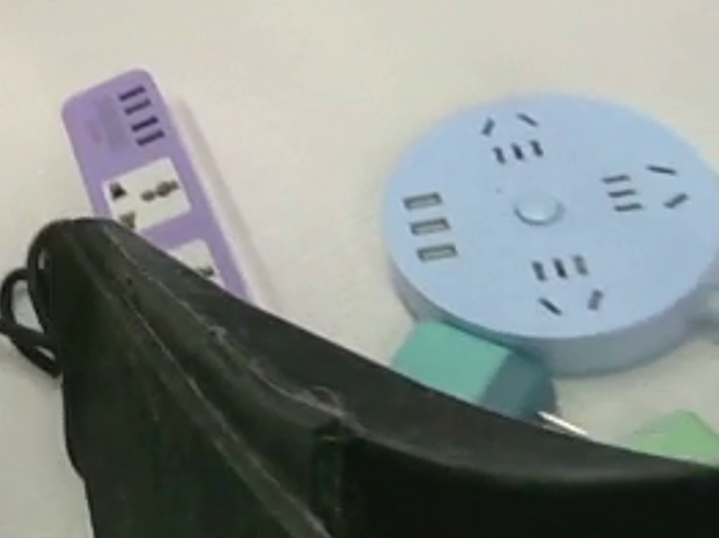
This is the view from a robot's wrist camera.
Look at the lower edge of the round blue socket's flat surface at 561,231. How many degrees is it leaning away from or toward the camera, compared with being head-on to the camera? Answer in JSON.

{"direction": "toward", "degrees": 32}

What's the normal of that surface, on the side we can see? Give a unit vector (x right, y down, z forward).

x=-0.17, y=-0.51, z=-0.85

